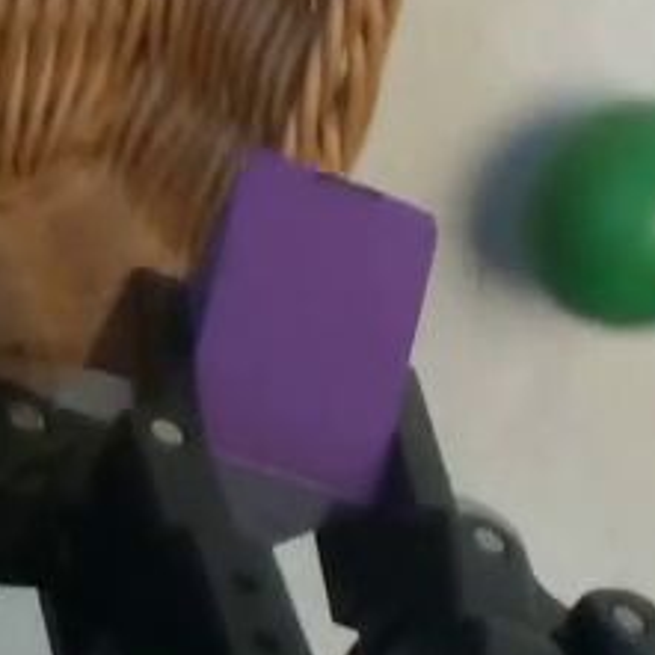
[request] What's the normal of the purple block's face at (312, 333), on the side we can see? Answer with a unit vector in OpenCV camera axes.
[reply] (0.31, -0.33, -0.89)
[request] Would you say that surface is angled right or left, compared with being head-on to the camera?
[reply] Right
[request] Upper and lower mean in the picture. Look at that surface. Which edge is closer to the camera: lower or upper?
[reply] Lower
